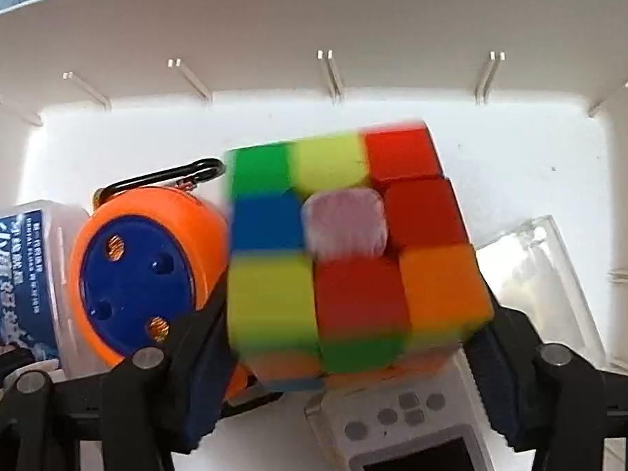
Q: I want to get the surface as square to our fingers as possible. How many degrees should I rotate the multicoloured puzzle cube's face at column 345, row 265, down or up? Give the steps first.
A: Normal (right, down, forward): [-0.15, -0.34, -0.93]
Fingers: [0.09, -0.42, 0.90]
Result: Turn it 45 degrees down.
